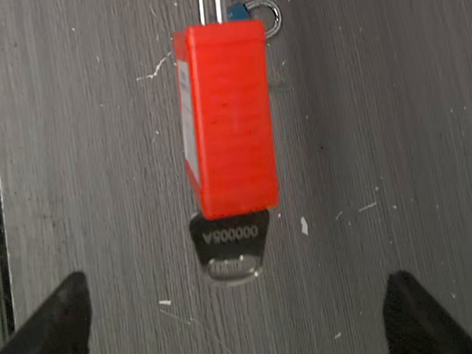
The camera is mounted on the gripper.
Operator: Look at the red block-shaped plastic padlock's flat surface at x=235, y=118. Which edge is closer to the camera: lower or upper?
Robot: upper
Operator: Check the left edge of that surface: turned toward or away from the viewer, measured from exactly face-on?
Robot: toward
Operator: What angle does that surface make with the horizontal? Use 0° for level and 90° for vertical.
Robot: 9 degrees
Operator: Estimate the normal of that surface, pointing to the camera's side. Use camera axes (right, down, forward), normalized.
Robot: [0.23, 0.29, -0.93]
